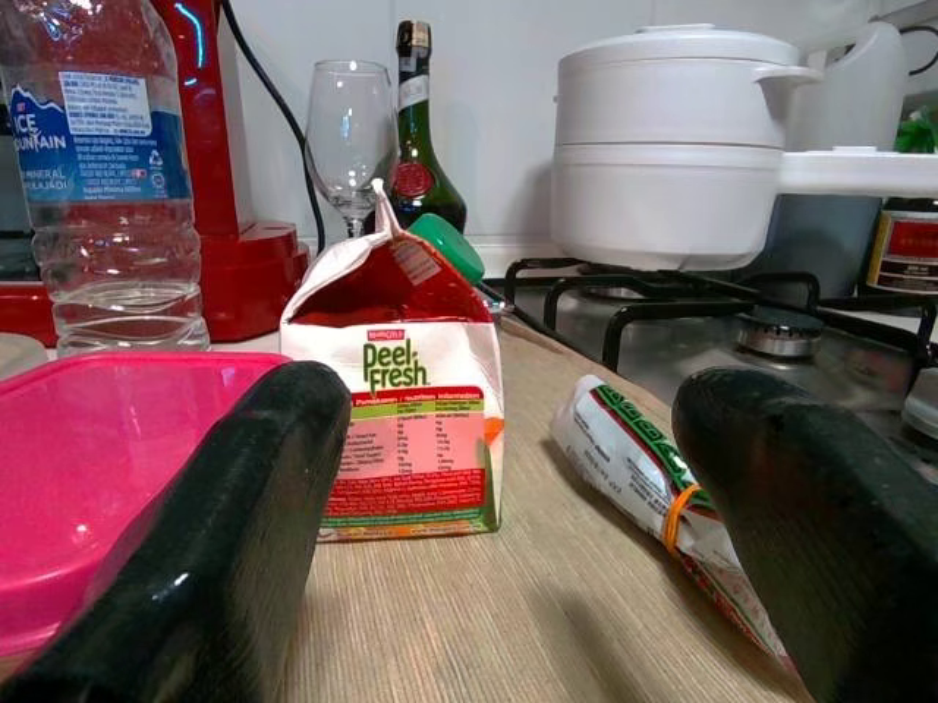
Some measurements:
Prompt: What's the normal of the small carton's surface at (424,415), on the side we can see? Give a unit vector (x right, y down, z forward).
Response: x=0.23, y=0.16, z=-0.96

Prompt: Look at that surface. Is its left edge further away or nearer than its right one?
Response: nearer

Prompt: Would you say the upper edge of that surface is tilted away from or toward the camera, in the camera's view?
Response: toward

